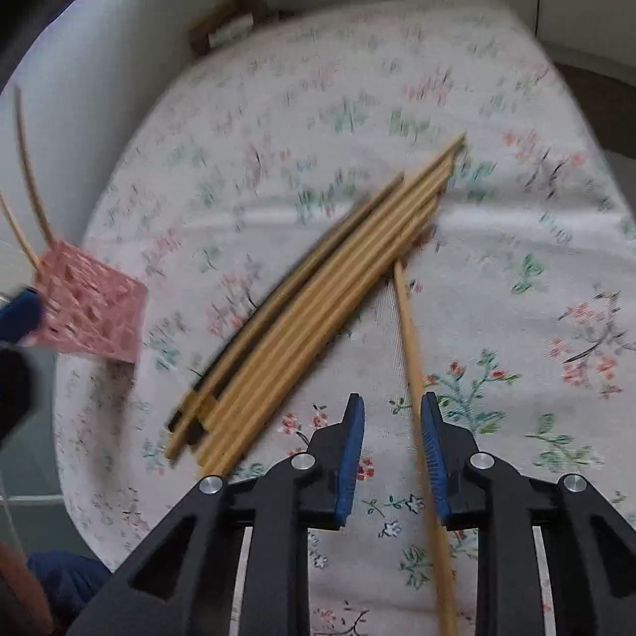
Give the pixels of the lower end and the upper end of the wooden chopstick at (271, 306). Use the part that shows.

(161, 454) and (403, 175)

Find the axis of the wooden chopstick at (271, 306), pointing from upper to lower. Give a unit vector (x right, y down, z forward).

[-0.68, 0.73, 0.09]

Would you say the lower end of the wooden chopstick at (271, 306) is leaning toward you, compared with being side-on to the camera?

no

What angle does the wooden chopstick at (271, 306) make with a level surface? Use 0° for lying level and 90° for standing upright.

2 degrees

